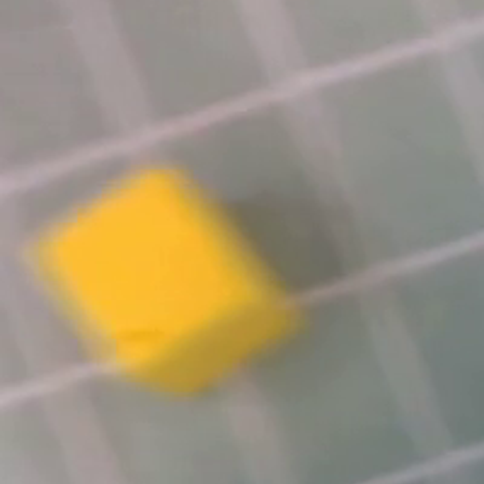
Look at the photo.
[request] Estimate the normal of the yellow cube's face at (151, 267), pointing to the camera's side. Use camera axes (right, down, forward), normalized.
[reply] x=-0.21, y=-0.15, z=-0.97
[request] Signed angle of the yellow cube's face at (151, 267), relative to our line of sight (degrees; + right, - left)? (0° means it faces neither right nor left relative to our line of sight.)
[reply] -15
